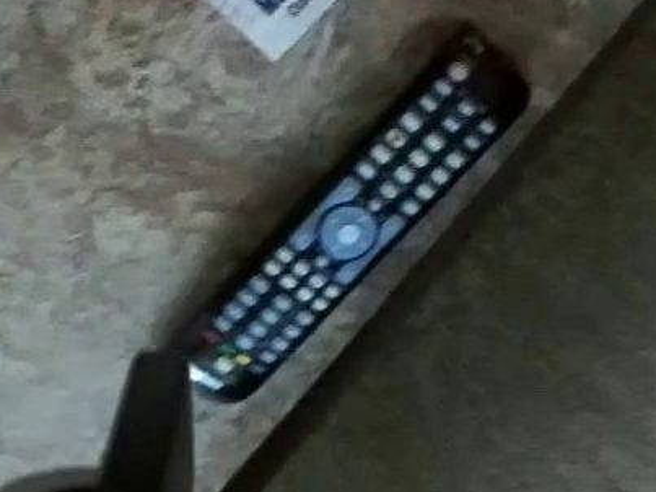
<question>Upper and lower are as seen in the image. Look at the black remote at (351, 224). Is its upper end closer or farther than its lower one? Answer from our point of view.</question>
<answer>closer</answer>
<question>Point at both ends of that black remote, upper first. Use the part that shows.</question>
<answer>(505, 56) and (200, 389)</answer>
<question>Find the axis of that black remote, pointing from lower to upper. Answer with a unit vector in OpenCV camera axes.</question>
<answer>(0.65, -0.72, -0.25)</answer>
